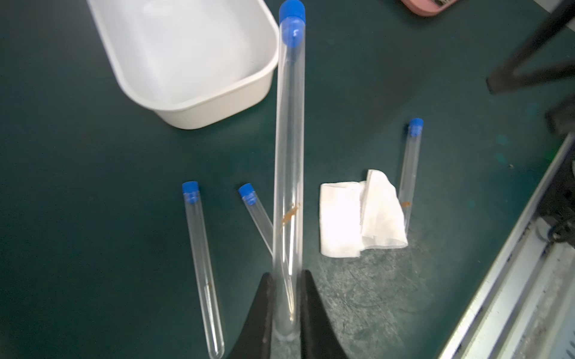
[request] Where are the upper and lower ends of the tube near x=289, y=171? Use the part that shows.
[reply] x=293, y=0 and x=286, y=340
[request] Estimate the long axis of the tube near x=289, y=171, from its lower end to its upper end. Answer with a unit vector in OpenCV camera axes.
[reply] (0.02, -0.99, 0.11)
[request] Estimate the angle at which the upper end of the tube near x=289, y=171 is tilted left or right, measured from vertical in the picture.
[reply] 1 deg right.
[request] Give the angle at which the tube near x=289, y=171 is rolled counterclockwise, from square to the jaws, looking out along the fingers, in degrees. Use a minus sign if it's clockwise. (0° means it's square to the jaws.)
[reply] -2
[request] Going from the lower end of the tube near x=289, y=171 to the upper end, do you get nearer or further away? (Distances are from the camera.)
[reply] Further away.
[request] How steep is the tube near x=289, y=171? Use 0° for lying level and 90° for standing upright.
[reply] 8 deg.
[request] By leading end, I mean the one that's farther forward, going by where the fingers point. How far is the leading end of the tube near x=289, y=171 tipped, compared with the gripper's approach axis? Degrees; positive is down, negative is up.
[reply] -55
